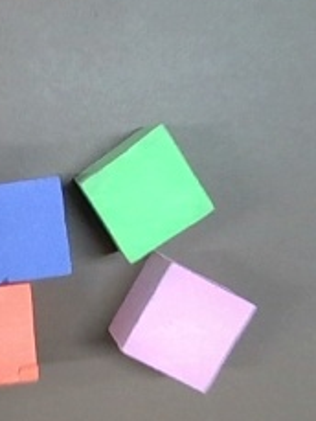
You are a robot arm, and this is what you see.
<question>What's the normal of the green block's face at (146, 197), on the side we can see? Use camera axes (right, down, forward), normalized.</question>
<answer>x=0.13, y=0.11, z=-0.98</answer>
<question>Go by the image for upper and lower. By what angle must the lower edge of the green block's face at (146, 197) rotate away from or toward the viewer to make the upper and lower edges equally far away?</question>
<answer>turn it toward the viewer by 5 degrees</answer>
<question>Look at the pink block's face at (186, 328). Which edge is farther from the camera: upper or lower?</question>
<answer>the lower edge</answer>
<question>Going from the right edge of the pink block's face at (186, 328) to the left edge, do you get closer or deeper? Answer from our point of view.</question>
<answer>closer</answer>
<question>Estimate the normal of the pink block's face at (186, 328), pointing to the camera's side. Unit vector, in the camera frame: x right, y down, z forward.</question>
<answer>x=0.16, y=0.09, z=-0.98</answer>
